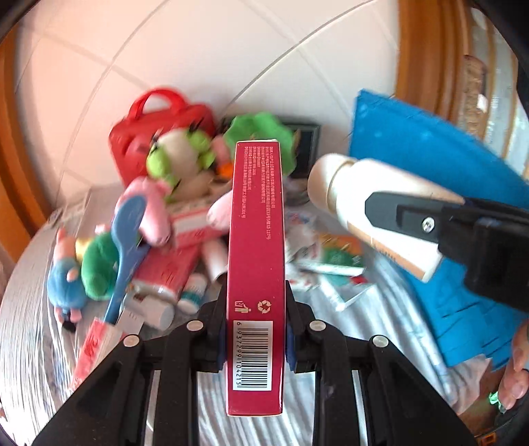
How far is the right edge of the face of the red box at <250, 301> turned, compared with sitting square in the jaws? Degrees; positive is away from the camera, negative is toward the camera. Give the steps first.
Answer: Normal (right, down, forward): [0.01, -0.37, -0.93]
Line between the fingertips: [1.00, 0.01, 0.06]
Result: -3
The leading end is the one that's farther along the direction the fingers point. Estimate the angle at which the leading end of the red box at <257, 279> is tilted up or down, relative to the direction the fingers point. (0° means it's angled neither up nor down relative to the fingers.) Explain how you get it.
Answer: Ends: upper <257, 140>; lower <256, 416>
Axis, lower to upper (right, down, forward): [-0.01, -0.92, 0.38]
Fingers: [-0.06, -0.22, 0.97]
Result: Up by 55 degrees.
